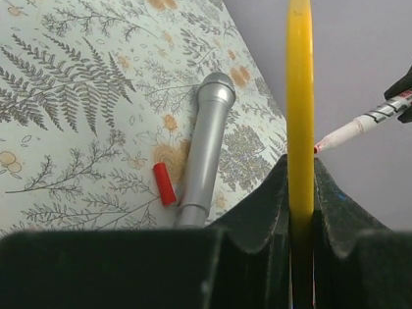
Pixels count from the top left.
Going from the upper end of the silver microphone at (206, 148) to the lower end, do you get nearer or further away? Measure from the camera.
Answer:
nearer
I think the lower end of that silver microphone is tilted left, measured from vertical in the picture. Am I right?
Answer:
yes
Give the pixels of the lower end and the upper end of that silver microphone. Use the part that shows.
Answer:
(191, 228) and (220, 72)
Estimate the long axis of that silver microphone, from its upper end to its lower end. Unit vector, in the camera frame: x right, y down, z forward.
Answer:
(-0.12, 0.72, -0.68)
